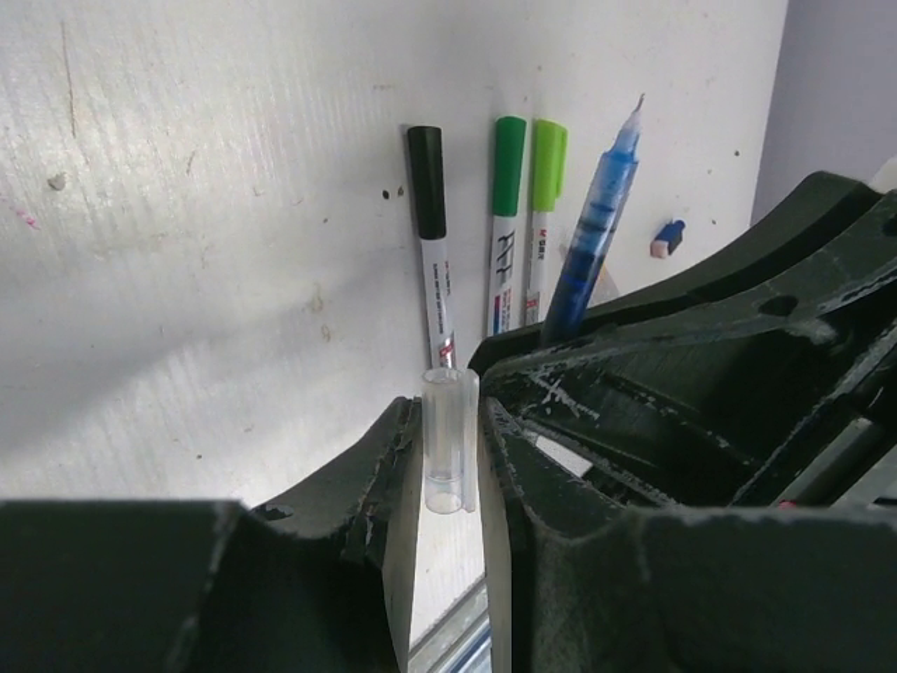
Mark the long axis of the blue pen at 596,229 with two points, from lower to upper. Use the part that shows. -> 552,347 and 644,96
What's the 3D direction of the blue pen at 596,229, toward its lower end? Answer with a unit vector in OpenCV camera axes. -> x=-0.25, y=0.89, z=0.39
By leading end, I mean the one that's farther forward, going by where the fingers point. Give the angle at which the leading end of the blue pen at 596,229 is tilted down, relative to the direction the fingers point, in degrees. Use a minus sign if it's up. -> -64
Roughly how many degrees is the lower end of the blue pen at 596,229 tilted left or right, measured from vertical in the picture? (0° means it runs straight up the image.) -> 20° left
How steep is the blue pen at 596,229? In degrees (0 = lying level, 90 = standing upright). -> 13°
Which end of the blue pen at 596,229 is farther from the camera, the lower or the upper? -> Lower
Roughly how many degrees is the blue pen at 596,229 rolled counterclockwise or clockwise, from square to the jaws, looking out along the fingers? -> 16° clockwise
